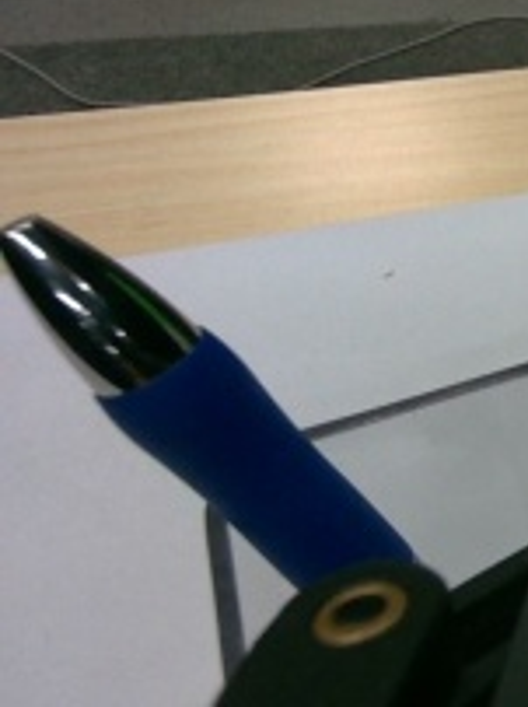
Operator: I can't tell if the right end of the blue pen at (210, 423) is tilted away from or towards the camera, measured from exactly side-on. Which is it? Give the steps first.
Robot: Ends: right (380, 588); left (6, 228)
Axis, left to right (right, down, forward): (0.57, 0.74, 0.36)
Result: away
